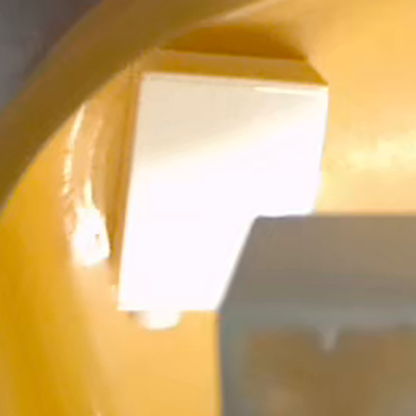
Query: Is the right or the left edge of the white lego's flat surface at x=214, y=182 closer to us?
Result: left
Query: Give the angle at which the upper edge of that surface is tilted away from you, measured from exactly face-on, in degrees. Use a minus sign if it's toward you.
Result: -28
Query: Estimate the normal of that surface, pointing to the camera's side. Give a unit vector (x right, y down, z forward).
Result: [0.13, 0.49, -0.86]
